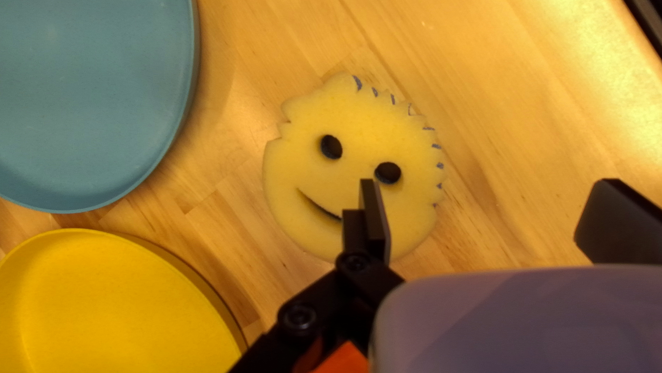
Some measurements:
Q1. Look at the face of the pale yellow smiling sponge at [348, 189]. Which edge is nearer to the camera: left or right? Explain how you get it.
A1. Normal (right, down, forward): x=-0.27, y=0.22, z=-0.94
Result: Right

